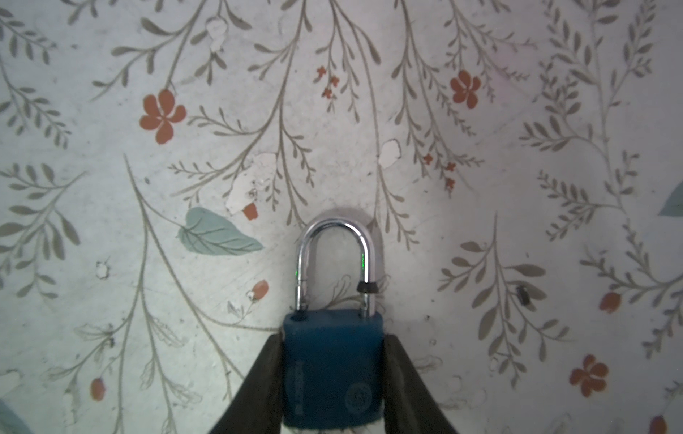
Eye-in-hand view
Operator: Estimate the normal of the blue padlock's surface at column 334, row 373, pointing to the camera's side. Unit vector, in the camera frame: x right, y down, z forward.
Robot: [0.09, -0.03, -1.00]
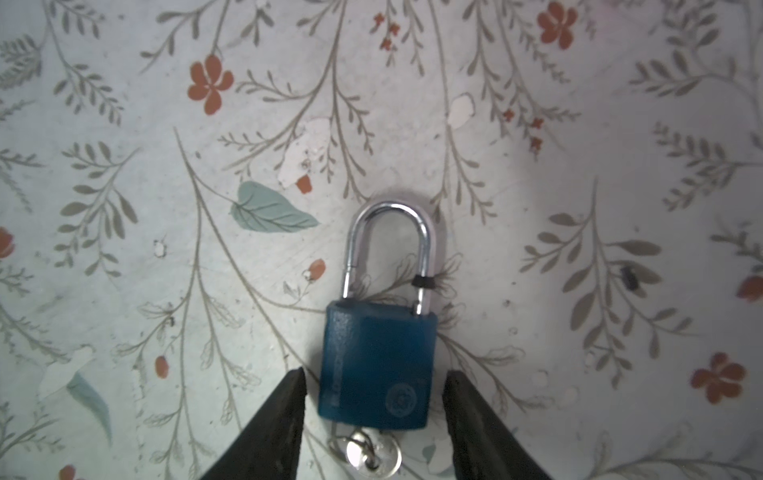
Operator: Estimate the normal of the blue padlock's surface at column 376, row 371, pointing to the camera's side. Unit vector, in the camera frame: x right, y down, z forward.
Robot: [-0.03, 0.08, -1.00]
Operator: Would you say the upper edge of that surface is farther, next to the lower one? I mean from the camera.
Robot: no
